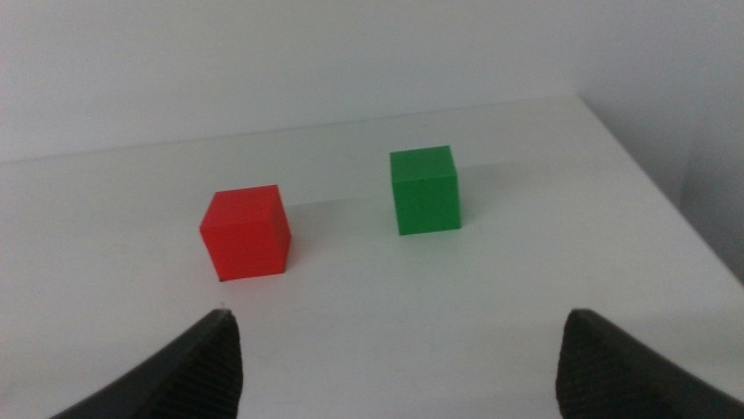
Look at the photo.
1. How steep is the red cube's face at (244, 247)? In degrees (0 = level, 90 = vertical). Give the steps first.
Normal (right, down, forward): (0.02, 0.51, -0.86)
Up: (-0.11, -0.83, -0.55)
Result: 87 degrees
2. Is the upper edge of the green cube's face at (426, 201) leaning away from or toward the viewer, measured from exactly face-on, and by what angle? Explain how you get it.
Normal (right, down, forward): (-0.01, 0.59, -0.81)
Result: 35 degrees toward the viewer
